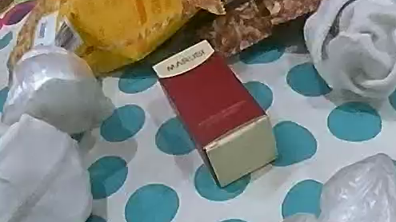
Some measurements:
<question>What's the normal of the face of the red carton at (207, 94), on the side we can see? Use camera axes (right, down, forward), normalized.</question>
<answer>[-0.27, -0.66, -0.70]</answer>
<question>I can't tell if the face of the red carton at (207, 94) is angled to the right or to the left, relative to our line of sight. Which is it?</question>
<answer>to the left</answer>
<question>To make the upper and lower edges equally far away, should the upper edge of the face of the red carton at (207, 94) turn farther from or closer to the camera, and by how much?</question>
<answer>turn it closer to the camera by 45 deg</answer>
